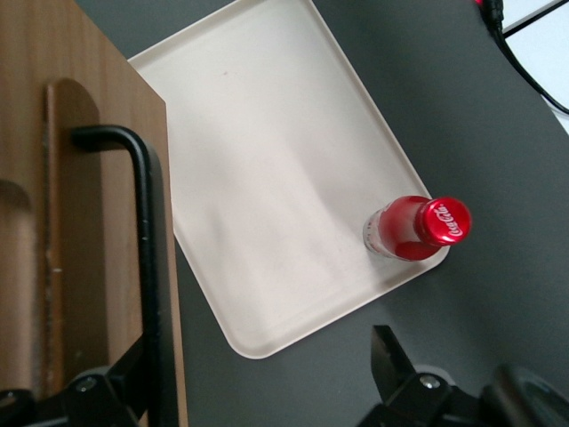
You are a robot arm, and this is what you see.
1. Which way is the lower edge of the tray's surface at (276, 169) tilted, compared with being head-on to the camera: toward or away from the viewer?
toward
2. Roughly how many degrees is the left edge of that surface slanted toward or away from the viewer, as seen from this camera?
6 degrees away
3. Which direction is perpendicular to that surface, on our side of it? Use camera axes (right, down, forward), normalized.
x=-0.08, y=-0.09, z=-0.99
